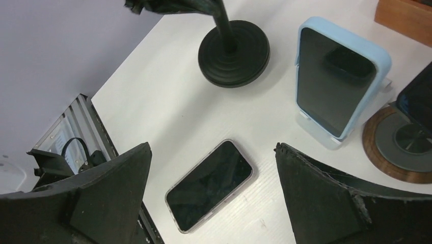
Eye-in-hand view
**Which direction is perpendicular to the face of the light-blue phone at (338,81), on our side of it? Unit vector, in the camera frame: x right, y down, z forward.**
(-0.76, 0.64, -0.06)

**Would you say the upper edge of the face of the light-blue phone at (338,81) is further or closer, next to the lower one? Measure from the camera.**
Closer.

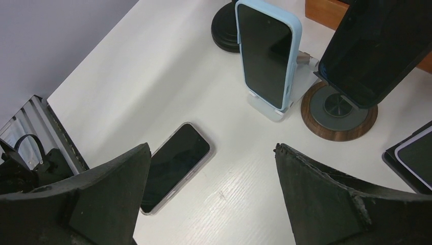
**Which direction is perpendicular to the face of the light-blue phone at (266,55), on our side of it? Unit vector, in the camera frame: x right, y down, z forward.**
(-0.72, 0.67, -0.20)

